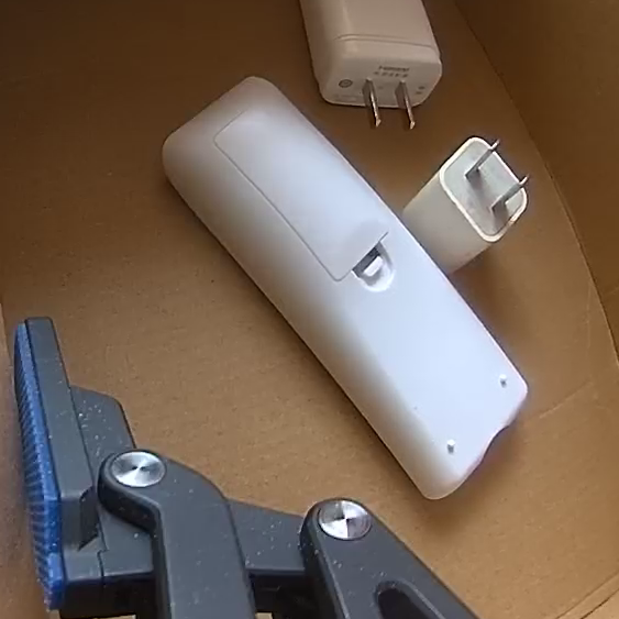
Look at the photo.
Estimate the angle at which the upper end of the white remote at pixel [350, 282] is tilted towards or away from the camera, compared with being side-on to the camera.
towards by 5°
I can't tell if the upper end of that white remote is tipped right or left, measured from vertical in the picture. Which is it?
left
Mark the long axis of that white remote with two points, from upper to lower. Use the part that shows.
[196, 111] and [487, 461]
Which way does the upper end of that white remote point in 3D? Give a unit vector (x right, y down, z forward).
x=-0.66, y=-0.75, z=-0.07
